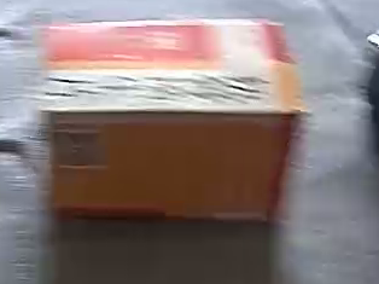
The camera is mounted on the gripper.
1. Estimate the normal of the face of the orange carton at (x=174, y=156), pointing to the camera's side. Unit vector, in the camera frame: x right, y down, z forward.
x=0.07, y=0.63, z=-0.77
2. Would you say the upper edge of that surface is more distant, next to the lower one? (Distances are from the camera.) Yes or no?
no
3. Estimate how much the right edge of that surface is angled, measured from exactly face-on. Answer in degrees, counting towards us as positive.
-4
